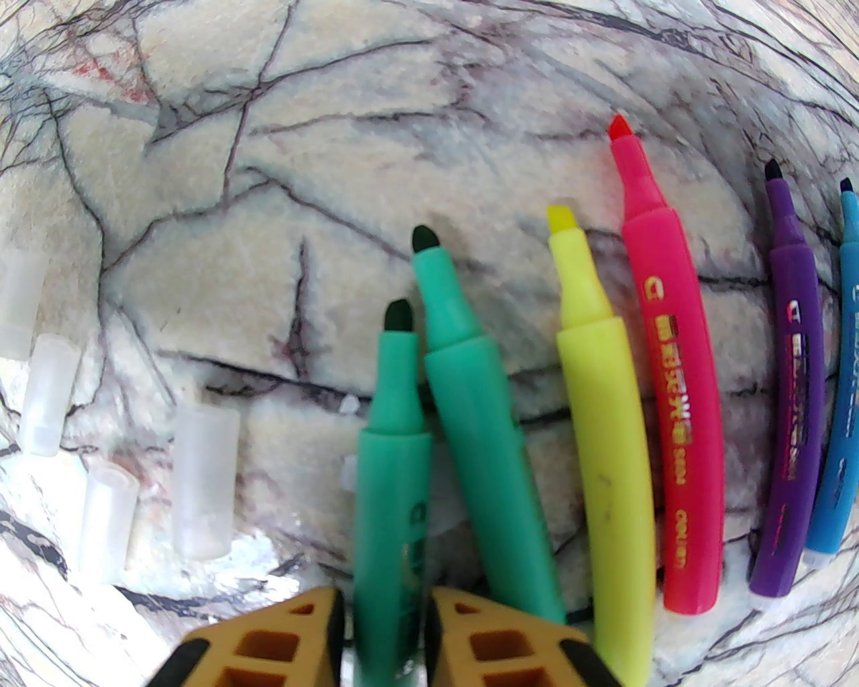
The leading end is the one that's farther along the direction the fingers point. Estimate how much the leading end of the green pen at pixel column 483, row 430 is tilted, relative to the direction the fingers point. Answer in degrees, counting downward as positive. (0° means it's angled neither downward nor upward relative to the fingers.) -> -55
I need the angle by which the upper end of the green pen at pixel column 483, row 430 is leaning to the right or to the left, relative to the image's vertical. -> To the left by 16°
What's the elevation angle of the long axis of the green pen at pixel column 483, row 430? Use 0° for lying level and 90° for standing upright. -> 2°
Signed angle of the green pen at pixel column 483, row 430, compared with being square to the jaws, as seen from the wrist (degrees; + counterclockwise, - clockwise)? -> 19
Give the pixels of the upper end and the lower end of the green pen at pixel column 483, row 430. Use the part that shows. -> column 418, row 226 and column 535, row 631
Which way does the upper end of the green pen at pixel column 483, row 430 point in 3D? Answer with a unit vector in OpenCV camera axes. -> [-0.29, -0.95, 0.11]
